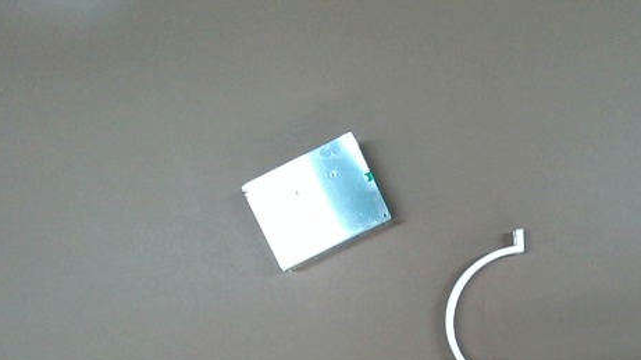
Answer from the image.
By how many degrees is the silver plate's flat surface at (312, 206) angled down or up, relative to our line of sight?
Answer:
up by 6°
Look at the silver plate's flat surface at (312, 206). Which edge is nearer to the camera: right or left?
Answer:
right
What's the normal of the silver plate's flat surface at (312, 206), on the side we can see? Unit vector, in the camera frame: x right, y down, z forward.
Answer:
[-0.15, -0.15, -0.98]
